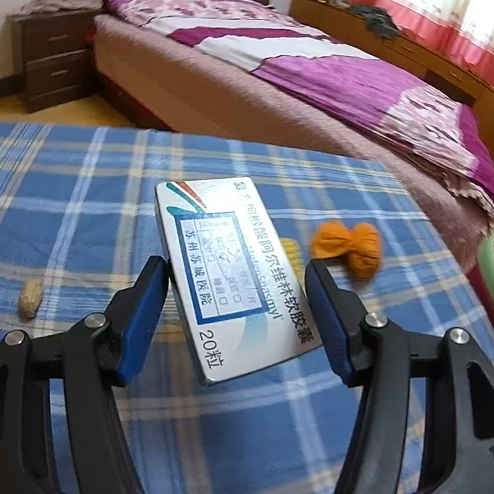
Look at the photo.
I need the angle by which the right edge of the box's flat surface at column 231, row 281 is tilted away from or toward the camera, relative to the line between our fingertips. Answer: away by 13°
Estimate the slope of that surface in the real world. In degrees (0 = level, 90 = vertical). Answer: 9°
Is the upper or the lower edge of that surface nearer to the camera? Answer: lower
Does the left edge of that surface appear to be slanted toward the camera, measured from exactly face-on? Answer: yes
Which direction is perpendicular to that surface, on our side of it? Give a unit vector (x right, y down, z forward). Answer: x=0.26, y=-0.49, z=-0.83
